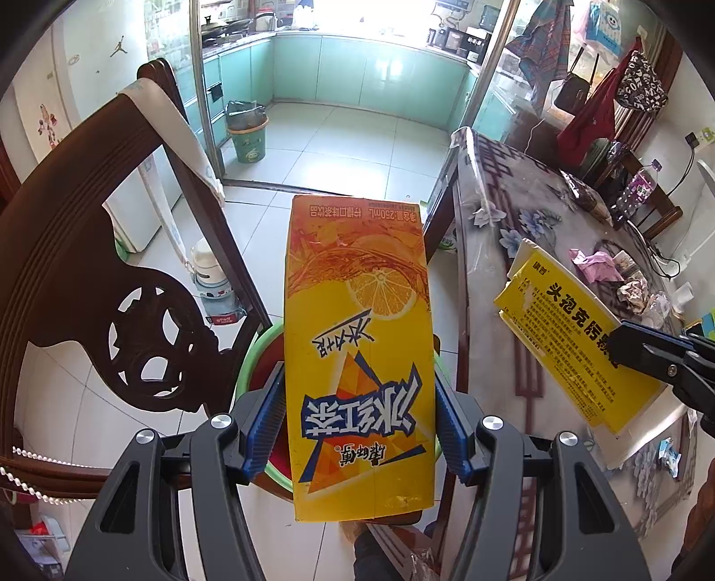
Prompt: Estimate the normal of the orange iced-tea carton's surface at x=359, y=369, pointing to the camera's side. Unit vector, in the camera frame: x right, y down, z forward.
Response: [0.17, -0.26, -0.95]

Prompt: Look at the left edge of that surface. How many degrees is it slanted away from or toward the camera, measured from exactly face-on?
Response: toward the camera by 10 degrees

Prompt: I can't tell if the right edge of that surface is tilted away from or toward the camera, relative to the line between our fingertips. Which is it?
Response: away from the camera

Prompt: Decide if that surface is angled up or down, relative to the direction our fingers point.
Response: up

